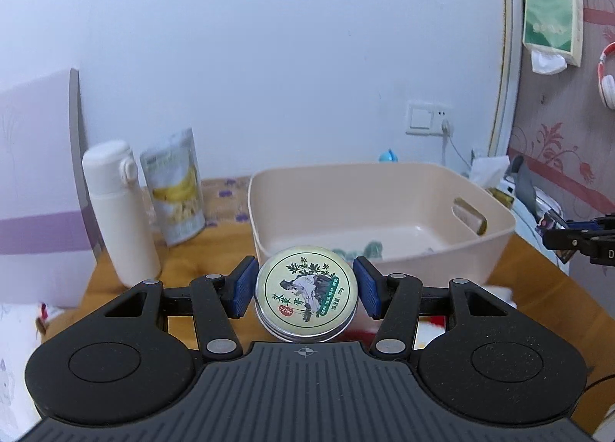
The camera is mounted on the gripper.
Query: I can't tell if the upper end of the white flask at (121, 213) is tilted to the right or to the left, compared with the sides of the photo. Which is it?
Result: Left.
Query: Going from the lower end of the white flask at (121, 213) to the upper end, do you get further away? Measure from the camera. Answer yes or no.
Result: No.
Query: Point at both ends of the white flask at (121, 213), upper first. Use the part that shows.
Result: (105, 142) and (144, 283)
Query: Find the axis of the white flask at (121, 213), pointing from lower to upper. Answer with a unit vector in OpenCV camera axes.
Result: [0.05, -0.85, -0.53]
